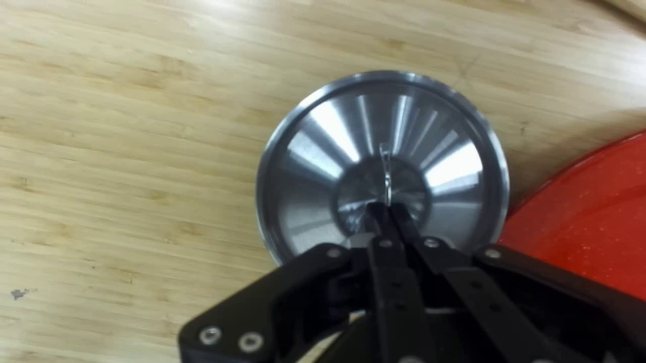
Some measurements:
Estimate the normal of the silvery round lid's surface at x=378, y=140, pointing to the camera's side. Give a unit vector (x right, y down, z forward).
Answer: x=-0.05, y=0.23, z=-0.97
